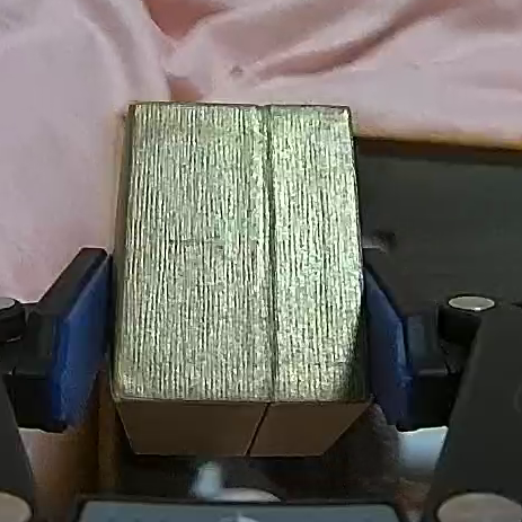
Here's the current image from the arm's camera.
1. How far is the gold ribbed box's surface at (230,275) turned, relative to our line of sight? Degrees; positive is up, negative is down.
18
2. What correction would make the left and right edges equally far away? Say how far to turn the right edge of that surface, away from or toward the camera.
Turn it toward the camera by 1 deg
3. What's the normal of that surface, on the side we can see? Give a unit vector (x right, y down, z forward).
x=0.05, y=-0.33, z=-0.94
